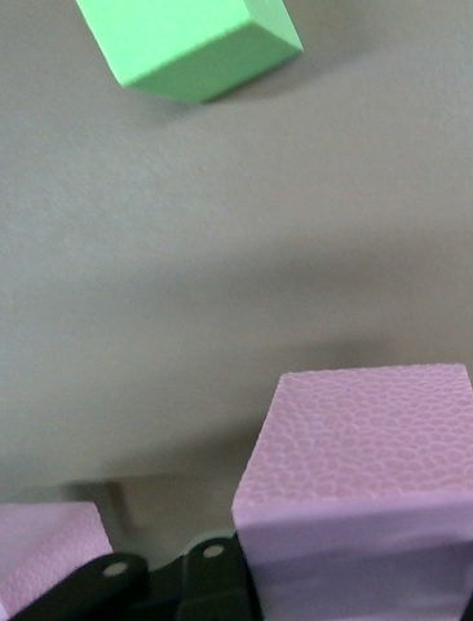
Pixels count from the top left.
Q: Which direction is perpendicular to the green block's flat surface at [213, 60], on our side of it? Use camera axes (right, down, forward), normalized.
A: [0.42, 0.91, 0.06]
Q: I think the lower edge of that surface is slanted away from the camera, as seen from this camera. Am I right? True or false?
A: true
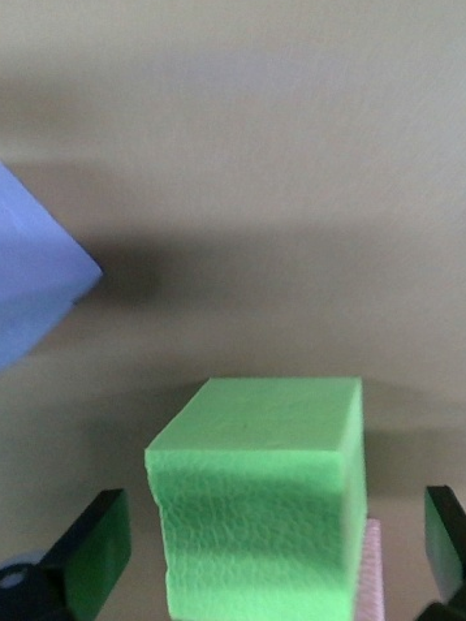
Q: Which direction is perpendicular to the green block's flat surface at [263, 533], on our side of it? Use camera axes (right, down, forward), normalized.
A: [-0.28, 0.17, -0.95]
